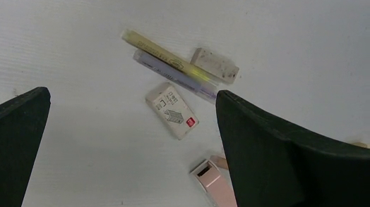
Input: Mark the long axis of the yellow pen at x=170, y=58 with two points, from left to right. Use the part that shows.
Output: x=124, y=33 and x=217, y=85
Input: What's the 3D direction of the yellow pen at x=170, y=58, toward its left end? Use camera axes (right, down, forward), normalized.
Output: x=-0.78, y=-0.39, z=-0.48
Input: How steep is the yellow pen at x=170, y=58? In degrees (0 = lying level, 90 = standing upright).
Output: 0 degrees
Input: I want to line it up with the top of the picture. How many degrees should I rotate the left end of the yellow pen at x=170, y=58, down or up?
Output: turn it down by 29 degrees
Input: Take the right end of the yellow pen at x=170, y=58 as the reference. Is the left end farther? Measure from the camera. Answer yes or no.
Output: no
